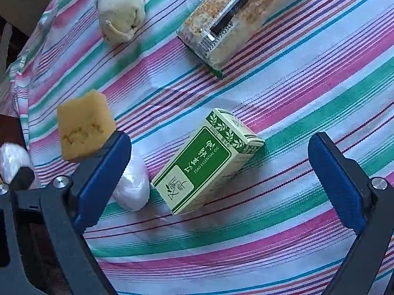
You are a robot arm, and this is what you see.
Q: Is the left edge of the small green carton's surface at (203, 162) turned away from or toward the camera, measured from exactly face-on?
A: Away.
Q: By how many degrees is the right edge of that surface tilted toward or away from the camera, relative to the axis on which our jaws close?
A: 26° toward.
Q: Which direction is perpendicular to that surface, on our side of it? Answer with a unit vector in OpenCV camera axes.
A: (-0.52, -0.05, -0.85)
